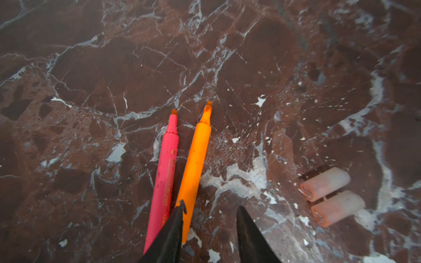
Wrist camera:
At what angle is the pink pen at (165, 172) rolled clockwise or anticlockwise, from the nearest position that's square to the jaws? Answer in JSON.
{"direction": "clockwise", "degrees": 7}
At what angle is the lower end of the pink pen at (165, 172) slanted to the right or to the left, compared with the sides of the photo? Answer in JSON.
{"direction": "left", "degrees": 9}
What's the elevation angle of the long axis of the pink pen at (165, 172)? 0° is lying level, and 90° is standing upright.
0 deg.
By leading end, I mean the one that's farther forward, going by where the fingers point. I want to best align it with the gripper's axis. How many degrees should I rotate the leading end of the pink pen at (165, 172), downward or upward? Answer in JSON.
{"turn": "down", "degrees": 45}
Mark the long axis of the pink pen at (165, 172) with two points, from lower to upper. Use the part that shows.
(152, 253) and (175, 109)
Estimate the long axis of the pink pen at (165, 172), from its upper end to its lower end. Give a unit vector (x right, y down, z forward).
x=-0.08, y=0.95, z=-0.30
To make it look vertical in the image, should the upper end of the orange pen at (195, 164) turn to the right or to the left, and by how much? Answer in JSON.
{"turn": "left", "degrees": 11}
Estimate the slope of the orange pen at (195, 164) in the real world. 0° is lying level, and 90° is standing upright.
1 deg.
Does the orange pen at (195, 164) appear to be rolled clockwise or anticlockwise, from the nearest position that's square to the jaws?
Clockwise.
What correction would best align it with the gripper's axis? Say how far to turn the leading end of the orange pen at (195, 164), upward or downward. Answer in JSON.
{"turn": "down", "degrees": 46}
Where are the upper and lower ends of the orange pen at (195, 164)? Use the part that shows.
(208, 101) and (179, 242)
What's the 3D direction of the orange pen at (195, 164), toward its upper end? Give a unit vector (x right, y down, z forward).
x=0.19, y=-0.94, z=0.29
